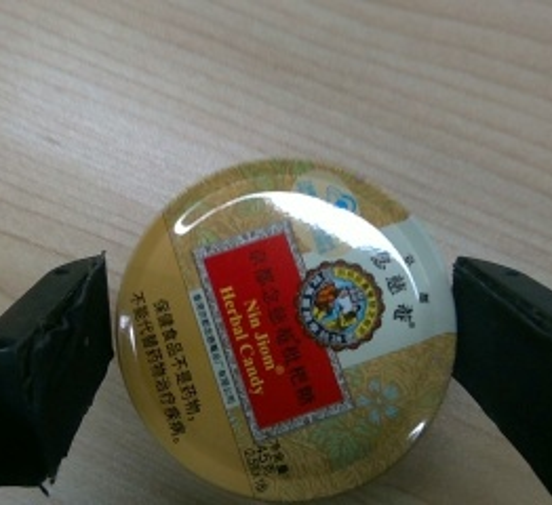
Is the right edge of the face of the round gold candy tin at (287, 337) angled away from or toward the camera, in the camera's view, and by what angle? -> 5° away from the camera
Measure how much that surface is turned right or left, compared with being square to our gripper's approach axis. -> 1° left
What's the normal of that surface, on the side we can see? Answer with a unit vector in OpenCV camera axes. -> (0.07, -0.08, -0.99)
